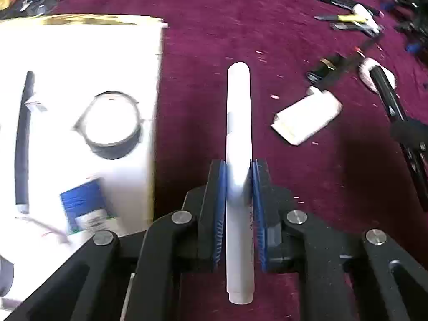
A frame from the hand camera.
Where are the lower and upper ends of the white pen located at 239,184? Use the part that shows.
238,304 and 240,61

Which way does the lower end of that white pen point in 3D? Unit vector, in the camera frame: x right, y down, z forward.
[-0.04, 0.97, -0.23]

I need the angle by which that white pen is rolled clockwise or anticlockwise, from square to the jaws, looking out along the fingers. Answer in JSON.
{"direction": "clockwise", "degrees": 1}

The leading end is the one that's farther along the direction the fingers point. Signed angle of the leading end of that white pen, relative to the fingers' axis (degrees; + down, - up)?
-48

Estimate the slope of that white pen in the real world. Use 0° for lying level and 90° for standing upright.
11°

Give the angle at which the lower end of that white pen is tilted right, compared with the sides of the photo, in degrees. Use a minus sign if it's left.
0

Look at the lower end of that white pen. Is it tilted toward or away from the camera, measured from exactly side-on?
Toward

